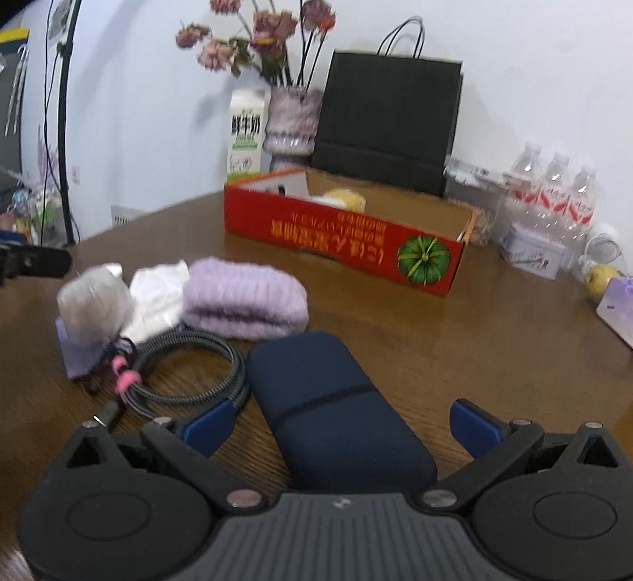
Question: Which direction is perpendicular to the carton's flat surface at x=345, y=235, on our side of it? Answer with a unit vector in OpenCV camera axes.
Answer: (-0.47, 0.43, -0.77)

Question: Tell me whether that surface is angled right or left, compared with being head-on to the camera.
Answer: Left

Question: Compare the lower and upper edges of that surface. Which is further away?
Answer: The lower edge

